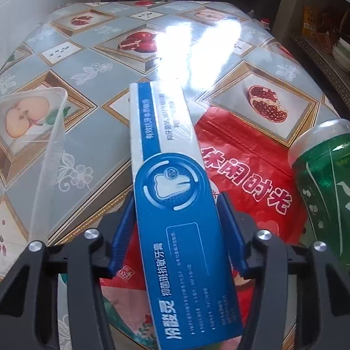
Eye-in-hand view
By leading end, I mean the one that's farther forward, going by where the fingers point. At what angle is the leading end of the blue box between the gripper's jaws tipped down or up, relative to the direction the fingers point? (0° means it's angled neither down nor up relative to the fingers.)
38° up
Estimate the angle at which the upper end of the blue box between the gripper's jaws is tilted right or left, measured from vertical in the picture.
11° left
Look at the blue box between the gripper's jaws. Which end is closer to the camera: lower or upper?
Lower
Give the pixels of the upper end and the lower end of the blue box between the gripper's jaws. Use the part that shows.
<153, 79> and <203, 346>
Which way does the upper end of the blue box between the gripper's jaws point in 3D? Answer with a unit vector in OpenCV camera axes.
x=-0.17, y=-0.86, z=0.48
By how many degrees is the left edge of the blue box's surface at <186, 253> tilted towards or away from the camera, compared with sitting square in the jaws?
2° away
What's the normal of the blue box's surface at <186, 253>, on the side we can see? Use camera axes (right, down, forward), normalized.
x=-0.01, y=-0.51, z=-0.86
